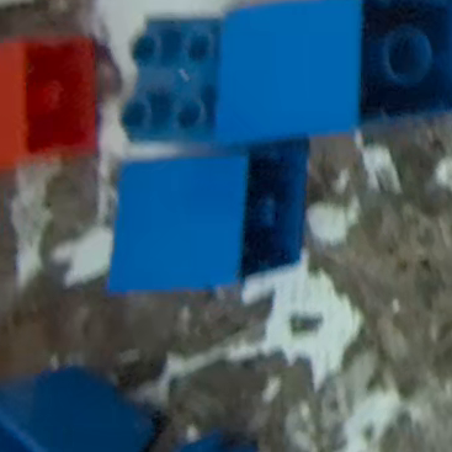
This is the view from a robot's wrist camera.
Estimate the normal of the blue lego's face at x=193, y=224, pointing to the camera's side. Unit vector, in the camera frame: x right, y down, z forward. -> (-0.78, 0.12, -0.62)
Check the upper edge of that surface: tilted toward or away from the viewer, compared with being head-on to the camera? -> toward
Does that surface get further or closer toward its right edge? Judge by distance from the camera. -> closer
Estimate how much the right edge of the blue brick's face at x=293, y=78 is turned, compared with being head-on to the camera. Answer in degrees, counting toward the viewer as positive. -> 50
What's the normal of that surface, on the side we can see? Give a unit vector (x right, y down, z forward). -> (-0.78, 0.10, -0.61)
